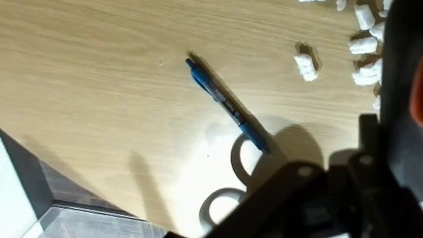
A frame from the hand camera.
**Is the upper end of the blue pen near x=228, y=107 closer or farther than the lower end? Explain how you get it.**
Ends: upper x=185, y=59; lower x=270, y=153
Axis, lower to upper (right, down, forward): [-0.65, -0.73, -0.23]
Result: closer

